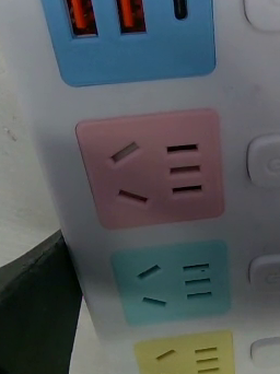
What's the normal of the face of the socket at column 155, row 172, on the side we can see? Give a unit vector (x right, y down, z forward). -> (-0.06, 0.58, -0.81)
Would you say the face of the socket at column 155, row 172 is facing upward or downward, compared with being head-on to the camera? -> Down.
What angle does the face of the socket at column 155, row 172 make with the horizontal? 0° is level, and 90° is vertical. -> 1°.
